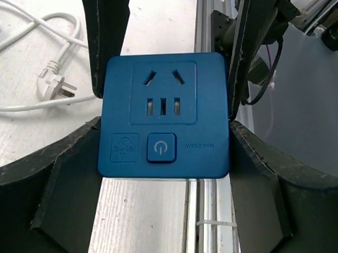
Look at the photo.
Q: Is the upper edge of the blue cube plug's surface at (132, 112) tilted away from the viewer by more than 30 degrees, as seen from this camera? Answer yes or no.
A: no
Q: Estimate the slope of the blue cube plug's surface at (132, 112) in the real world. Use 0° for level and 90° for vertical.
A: 38 degrees
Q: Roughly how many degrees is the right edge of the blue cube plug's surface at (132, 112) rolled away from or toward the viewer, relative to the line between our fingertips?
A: toward the viewer by 5 degrees
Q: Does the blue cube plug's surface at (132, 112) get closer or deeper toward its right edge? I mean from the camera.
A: closer
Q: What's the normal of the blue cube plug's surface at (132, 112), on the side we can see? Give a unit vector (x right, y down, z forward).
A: x=-0.13, y=-0.22, z=-0.97
